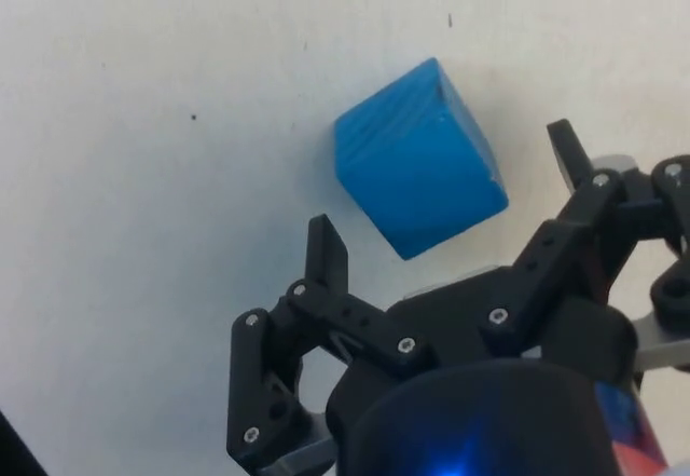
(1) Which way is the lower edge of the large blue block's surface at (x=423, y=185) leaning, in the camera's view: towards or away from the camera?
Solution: Away from the camera.
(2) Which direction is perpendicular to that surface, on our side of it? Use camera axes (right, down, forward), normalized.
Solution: x=-0.05, y=0.57, z=-0.82
